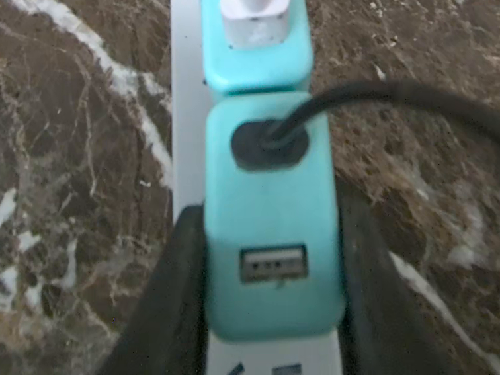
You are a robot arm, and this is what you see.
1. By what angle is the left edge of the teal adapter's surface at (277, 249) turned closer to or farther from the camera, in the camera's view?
0 deg
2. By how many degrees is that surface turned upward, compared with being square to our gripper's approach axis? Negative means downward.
43
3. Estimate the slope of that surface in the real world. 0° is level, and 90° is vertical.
10 deg
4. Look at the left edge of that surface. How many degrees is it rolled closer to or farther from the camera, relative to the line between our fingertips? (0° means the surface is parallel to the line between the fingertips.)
0 deg
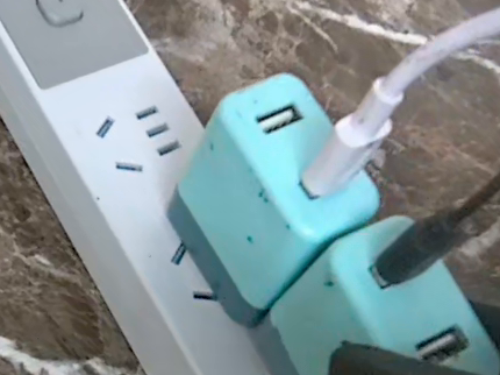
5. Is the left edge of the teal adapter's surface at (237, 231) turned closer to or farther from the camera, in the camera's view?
farther from the camera
